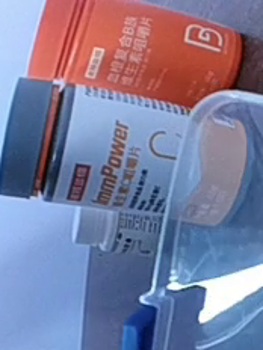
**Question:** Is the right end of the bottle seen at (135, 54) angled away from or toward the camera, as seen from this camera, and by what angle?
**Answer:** 8 degrees away from the camera

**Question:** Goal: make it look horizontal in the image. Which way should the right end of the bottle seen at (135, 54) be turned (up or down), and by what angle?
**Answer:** turn it 5 degrees up

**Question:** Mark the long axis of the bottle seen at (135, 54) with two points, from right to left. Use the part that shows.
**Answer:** (239, 68) and (30, 48)

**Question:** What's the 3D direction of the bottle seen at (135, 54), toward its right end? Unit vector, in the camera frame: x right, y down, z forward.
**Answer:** [0.99, 0.06, 0.16]

